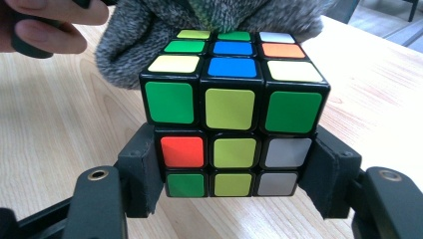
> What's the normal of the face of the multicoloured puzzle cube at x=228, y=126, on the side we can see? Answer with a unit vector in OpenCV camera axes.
[-0.05, 0.56, -0.83]
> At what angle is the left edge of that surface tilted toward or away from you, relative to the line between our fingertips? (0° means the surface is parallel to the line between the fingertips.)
Away by 3°
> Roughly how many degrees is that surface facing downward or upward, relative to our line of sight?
Down by 36°
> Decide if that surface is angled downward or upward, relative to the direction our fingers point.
Down
